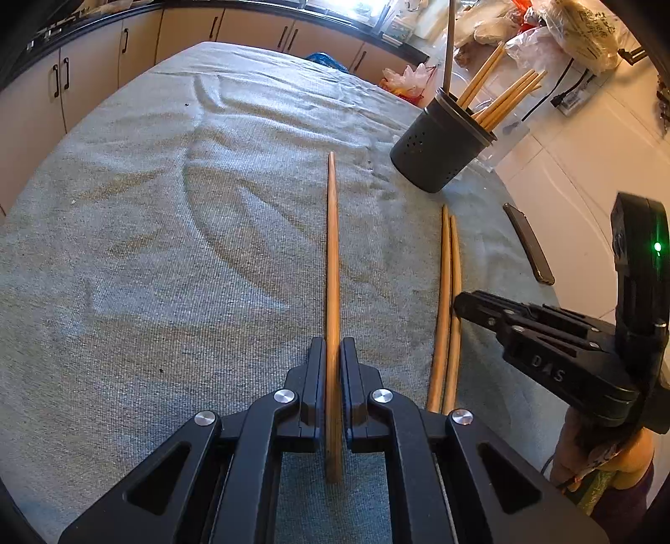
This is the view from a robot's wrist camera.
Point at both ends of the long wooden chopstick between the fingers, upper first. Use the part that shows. (332, 152) and (333, 483)
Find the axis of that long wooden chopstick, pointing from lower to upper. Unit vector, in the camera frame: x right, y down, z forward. [-0.01, -0.84, 0.54]
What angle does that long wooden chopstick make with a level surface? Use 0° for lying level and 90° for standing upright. 2°
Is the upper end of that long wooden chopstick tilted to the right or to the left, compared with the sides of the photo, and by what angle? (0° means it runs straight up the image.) 0°
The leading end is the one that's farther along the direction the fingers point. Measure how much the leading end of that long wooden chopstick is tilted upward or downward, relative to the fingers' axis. 43° upward
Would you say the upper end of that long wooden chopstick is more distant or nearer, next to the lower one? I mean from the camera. more distant
